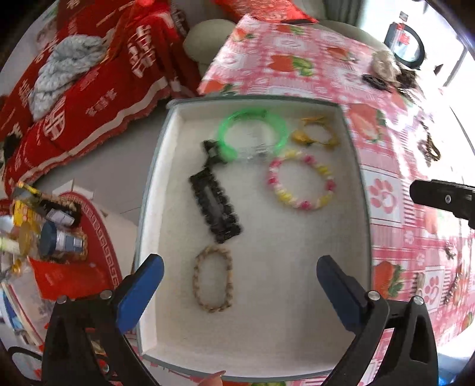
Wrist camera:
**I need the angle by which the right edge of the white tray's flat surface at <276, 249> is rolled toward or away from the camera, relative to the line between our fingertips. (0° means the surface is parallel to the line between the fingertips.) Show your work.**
Normal (right, down, forward): x=-0.10, y=-0.35, z=-0.93
Line between the fingertips: x=1.00, y=0.01, z=0.00
Result: Toward the camera by 6 degrees

